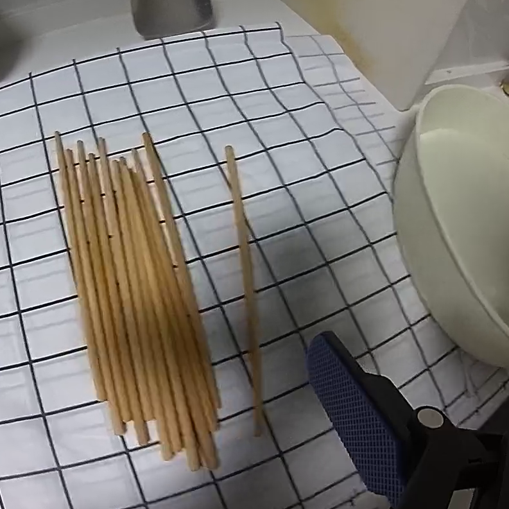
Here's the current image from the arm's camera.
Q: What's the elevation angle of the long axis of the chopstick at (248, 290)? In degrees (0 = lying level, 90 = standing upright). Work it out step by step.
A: Ends: lower (259, 435); upper (229, 145)
Axis, upper to lower (right, down, forward): (0.13, 0.91, -0.39)
Up: (0.22, -0.42, -0.88)
Result: 1°
